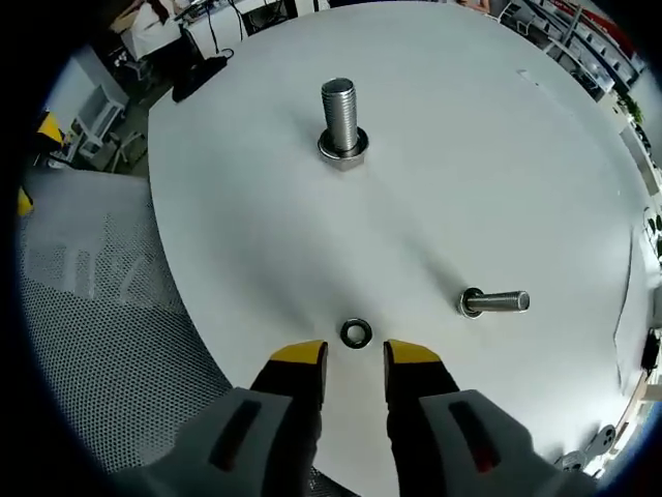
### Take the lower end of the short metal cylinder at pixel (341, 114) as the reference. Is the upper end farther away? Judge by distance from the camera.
No.

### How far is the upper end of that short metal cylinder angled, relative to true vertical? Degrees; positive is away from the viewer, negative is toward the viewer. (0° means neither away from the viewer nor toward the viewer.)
4

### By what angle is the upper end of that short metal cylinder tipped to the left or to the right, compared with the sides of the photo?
8° left.

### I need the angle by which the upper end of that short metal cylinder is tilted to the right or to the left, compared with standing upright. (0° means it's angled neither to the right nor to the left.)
1° left.

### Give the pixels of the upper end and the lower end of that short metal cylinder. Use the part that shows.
(336, 78) and (346, 151)

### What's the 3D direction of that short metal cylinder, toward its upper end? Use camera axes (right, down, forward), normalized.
(-0.15, -0.30, -0.94)

